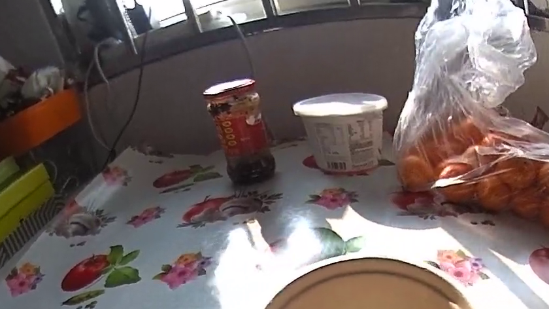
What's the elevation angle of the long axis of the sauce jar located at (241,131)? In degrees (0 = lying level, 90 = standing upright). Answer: 89°
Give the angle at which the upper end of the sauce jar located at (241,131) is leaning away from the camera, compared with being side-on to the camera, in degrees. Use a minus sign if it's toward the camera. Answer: -13
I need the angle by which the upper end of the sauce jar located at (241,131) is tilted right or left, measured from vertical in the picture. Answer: 15° left
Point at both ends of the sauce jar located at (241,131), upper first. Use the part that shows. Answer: (227,81) and (254,182)
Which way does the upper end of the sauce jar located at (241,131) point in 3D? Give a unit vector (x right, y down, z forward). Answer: [-0.20, -0.93, -0.30]
